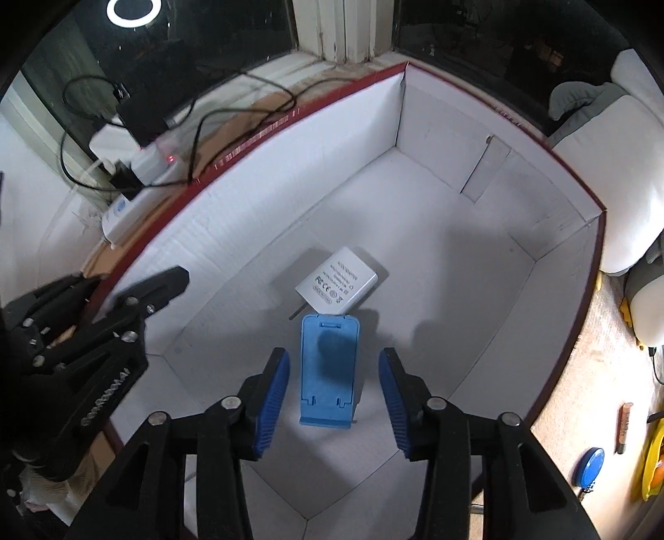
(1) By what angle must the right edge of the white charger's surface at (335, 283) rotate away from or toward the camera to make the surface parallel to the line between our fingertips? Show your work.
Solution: Normal (right, down, forward): (-0.04, -0.35, -0.93)
Line between the fingertips: (1.00, 0.00, 0.00)
Result: Turn it 3° away from the camera.
